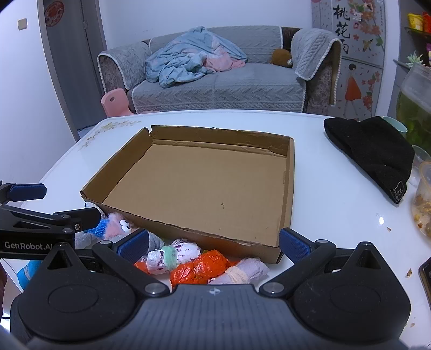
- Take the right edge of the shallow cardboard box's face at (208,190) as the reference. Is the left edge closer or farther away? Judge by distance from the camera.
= farther away
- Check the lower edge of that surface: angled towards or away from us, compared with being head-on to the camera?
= towards
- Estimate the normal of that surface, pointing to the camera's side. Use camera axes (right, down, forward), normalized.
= (-0.09, -0.75, -0.66)
